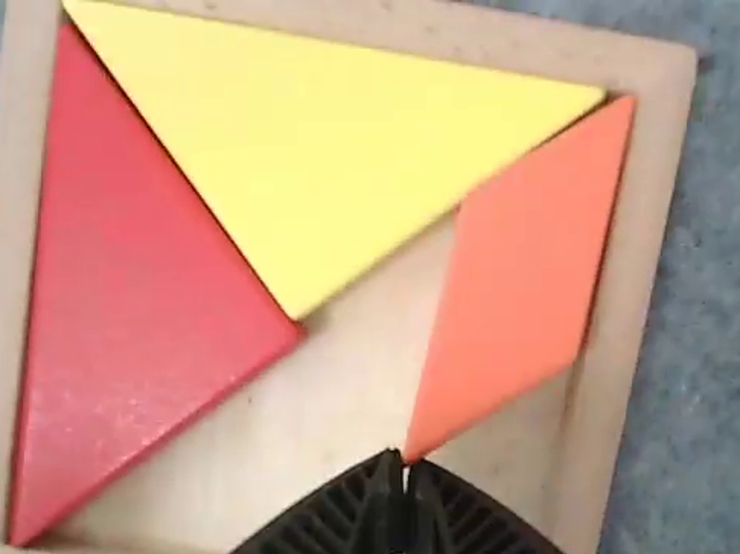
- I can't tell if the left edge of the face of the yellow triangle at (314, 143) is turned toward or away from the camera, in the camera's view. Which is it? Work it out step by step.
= Normal (right, down, forward): x=-0.10, y=-0.08, z=-0.99
Result: Away.
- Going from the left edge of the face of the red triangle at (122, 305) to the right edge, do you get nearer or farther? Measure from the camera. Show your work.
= Normal (right, down, forward): x=-0.15, y=-0.03, z=-0.99
Result: Nearer.
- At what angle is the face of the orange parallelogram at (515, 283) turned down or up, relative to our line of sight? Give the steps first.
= Normal (right, down, forward): x=-0.11, y=-0.05, z=-0.99
Result: Up by 2 degrees.
